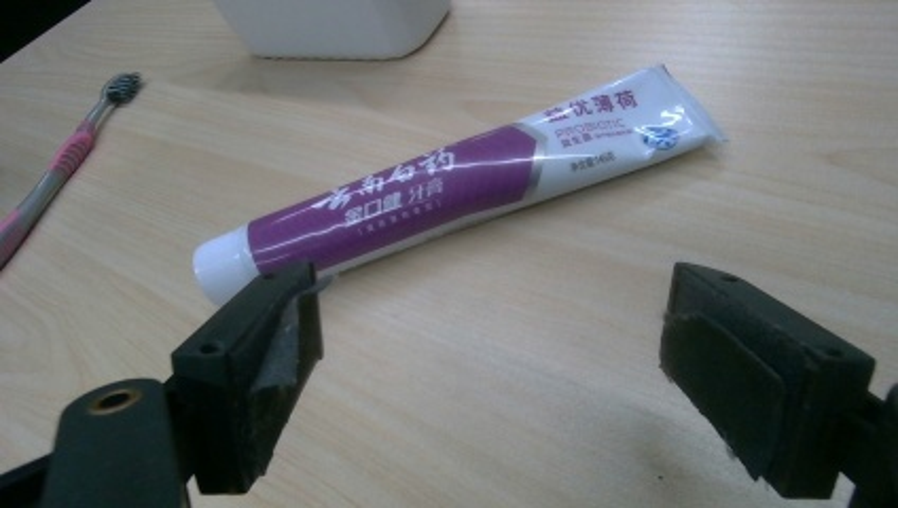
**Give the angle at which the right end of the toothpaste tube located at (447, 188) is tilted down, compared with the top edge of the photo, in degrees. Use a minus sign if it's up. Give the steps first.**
Ends: right (711, 97); left (196, 276)
Result: -19

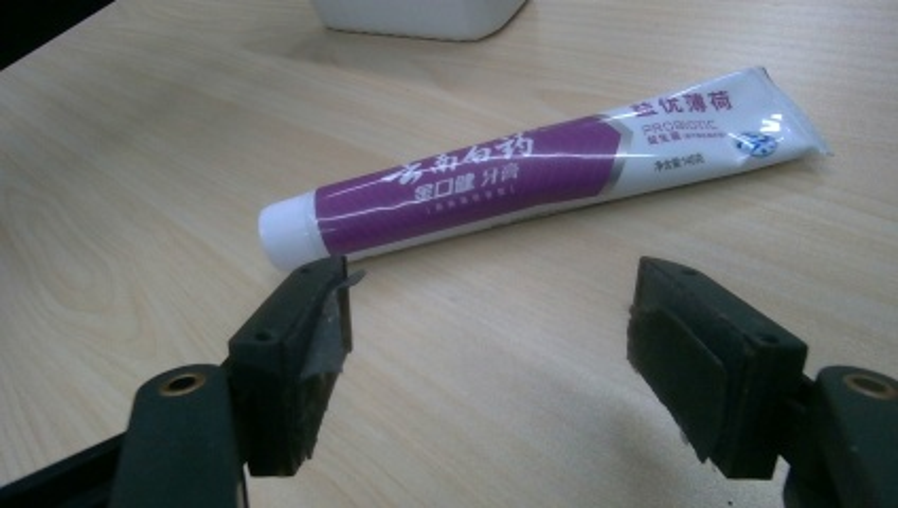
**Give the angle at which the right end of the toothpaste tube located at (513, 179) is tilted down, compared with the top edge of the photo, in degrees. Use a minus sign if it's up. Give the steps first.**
Ends: right (820, 101); left (263, 243)
Result: -14

